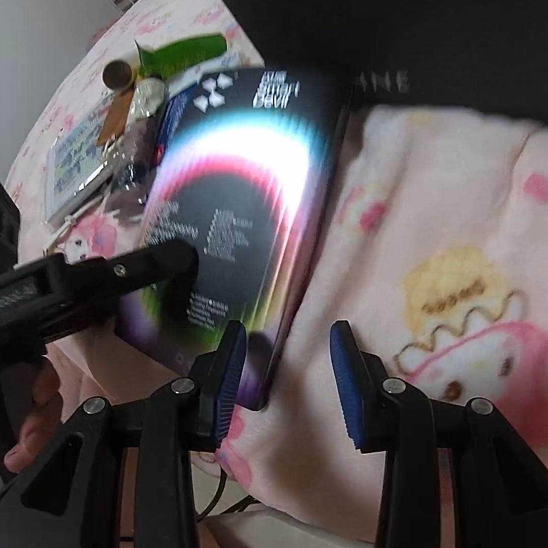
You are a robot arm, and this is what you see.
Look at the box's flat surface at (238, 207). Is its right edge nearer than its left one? Yes
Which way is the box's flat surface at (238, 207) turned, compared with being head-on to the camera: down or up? Up
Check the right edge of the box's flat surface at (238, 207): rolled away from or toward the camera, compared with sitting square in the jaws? Toward the camera
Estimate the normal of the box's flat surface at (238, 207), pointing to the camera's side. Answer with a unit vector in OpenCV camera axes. x=-0.36, y=-0.11, z=-0.93
